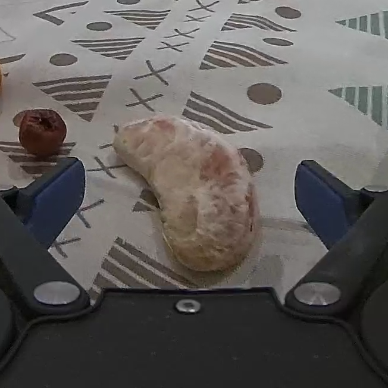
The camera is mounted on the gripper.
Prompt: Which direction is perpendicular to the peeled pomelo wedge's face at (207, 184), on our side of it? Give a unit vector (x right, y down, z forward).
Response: (-0.32, -0.46, -0.83)

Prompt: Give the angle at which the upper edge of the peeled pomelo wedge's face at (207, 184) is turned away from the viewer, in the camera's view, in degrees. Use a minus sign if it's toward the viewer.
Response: 30

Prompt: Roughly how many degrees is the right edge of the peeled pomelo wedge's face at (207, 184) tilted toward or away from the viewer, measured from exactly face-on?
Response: Toward the viewer by 20°

